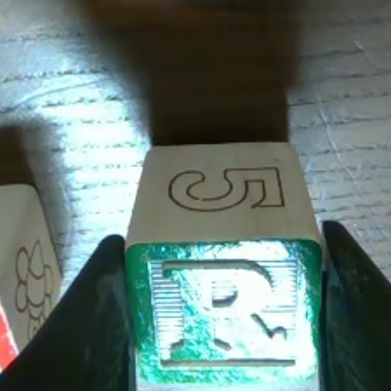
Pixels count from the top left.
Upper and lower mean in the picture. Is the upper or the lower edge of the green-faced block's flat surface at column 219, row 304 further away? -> Lower
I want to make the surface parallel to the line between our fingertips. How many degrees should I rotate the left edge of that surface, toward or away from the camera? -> Turn it 1 degree toward the camera
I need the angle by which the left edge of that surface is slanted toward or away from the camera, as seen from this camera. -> 1 degree away
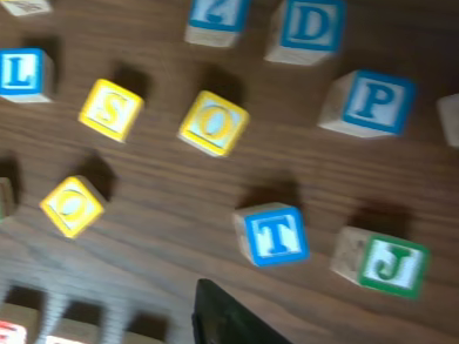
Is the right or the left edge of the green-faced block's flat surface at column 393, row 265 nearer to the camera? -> Left
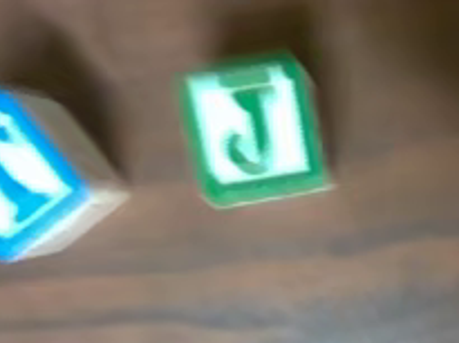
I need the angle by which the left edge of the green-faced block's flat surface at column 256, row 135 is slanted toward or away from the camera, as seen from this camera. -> 10 degrees away
